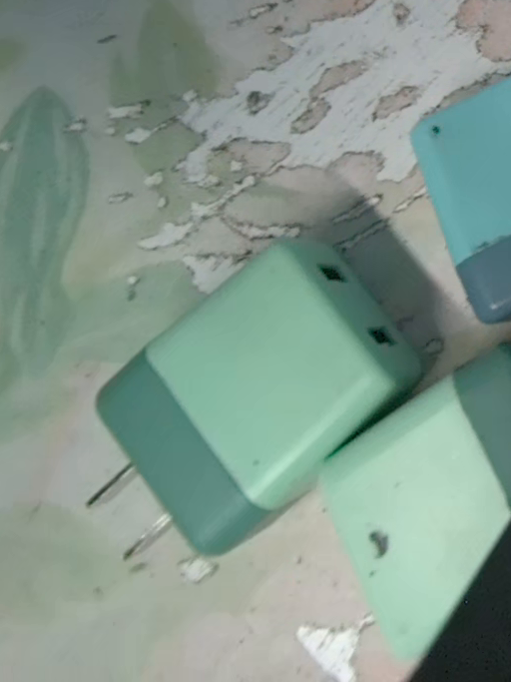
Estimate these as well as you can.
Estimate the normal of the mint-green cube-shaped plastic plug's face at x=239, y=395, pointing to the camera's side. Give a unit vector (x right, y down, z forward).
[-0.46, 0.03, -0.89]
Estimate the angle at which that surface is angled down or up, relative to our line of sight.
6 deg down
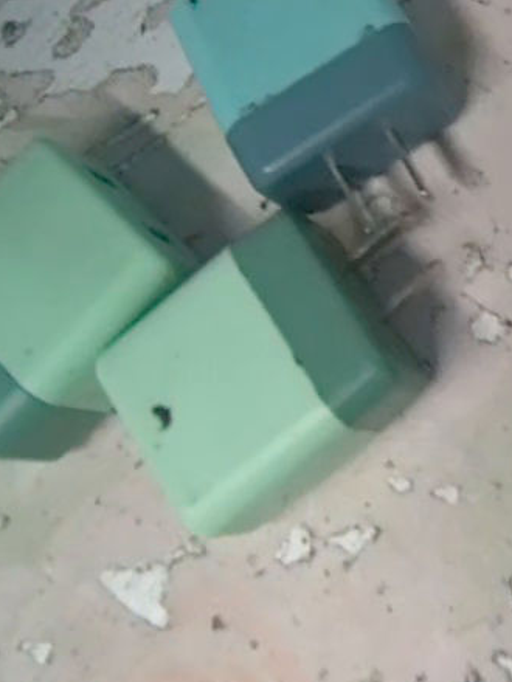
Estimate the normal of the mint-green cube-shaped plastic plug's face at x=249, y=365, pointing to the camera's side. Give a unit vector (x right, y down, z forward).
[-0.42, -0.11, -0.90]
